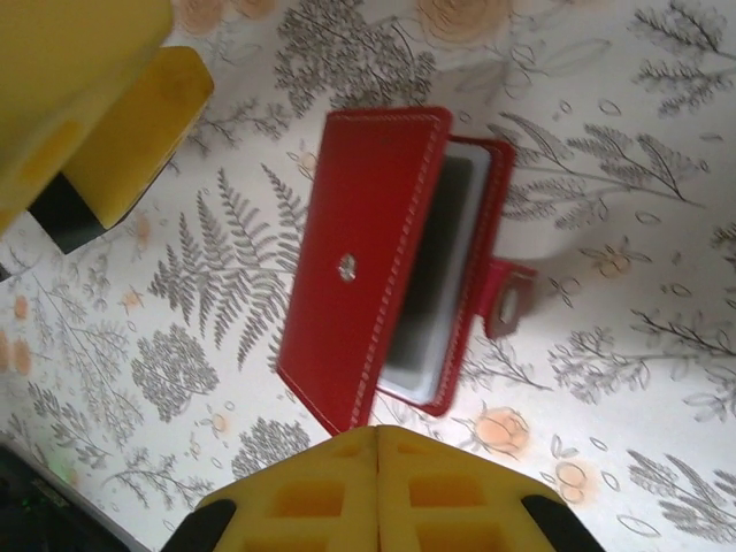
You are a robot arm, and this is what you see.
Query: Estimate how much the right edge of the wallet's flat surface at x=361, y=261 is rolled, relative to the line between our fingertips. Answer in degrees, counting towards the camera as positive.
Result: 53
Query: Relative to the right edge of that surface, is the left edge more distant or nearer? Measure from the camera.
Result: more distant
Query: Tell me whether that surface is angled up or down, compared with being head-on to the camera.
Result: up
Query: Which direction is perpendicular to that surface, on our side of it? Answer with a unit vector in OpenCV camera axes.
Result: x=-0.81, y=-0.15, z=-0.57
